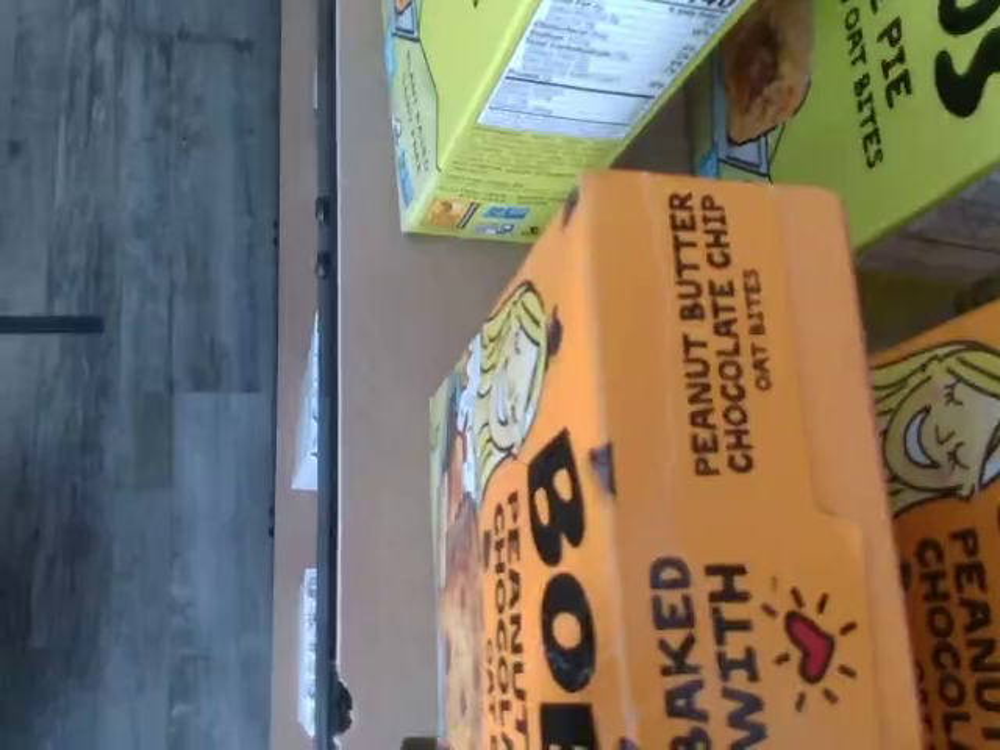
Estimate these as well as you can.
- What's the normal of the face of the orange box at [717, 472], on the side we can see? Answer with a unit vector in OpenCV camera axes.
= x=0.22, y=-0.26, z=-0.94
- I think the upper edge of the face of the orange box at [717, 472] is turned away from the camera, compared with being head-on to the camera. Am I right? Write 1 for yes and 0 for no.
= 1
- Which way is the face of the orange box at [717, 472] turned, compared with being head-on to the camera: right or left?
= Right
